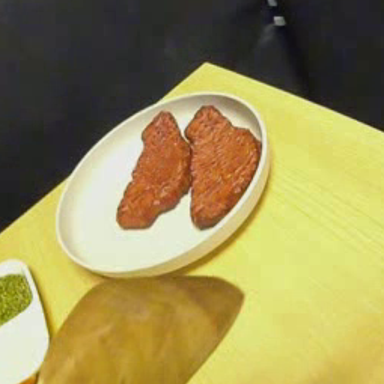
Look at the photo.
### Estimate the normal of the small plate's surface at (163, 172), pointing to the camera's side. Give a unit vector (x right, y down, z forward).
(-0.53, -0.55, -0.65)

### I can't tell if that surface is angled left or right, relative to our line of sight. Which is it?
left

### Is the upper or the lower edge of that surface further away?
upper

